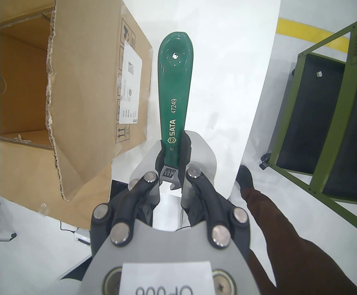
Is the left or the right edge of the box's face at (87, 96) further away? the right edge
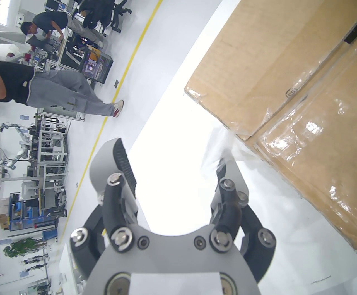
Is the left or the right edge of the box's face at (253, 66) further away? the left edge
